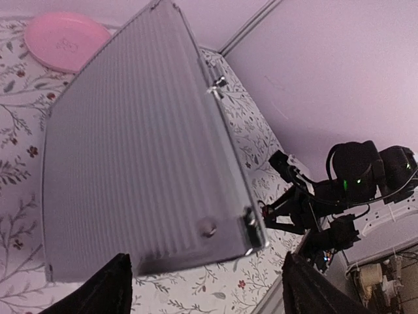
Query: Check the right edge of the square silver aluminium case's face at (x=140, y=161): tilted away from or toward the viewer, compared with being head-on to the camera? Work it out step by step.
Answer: Normal (right, down, forward): x=-0.50, y=-0.20, z=-0.85
Result: toward
